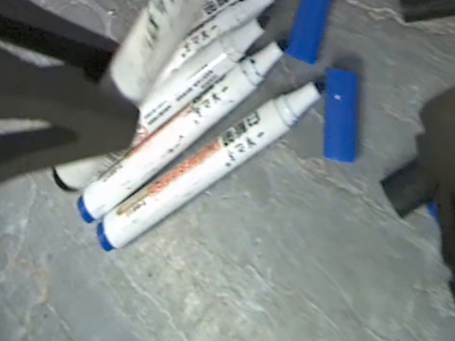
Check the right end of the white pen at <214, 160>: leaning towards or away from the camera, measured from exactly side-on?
towards the camera
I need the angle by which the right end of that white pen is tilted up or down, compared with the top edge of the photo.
up by 36 degrees
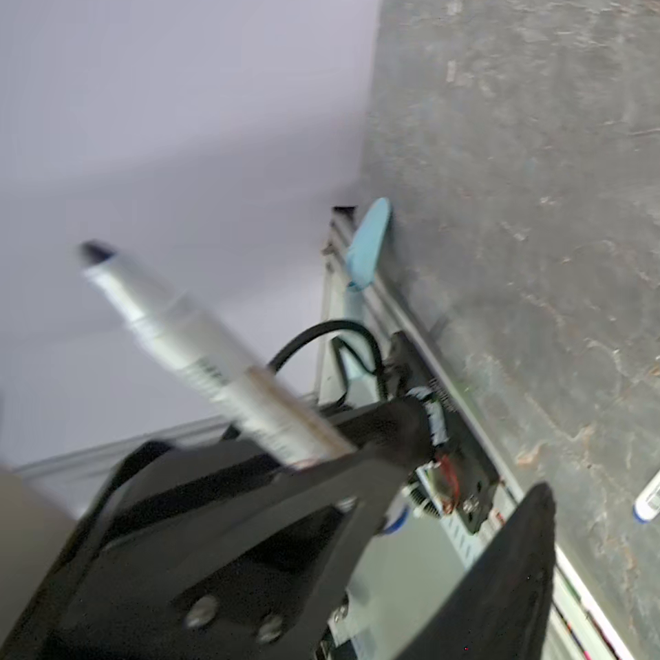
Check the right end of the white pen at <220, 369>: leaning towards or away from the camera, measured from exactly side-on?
away from the camera
